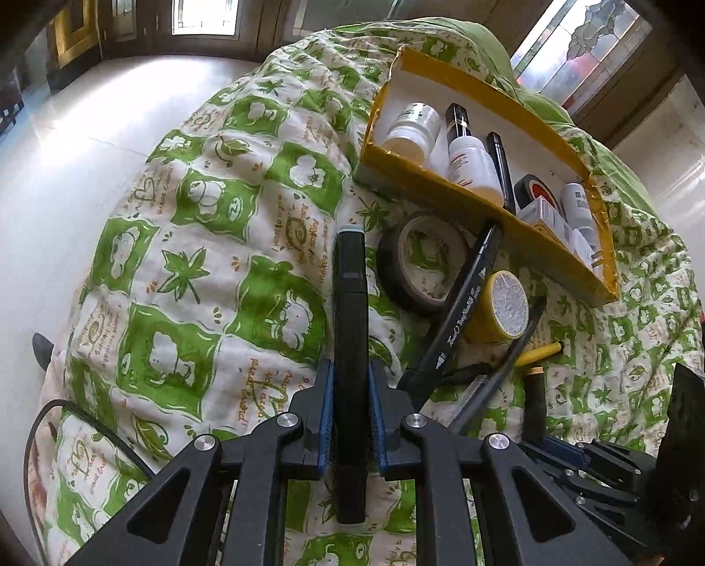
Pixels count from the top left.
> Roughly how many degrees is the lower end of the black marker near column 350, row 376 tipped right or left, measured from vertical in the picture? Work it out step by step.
Ends: lower column 350, row 524; upper column 349, row 226
Result: 0 deg
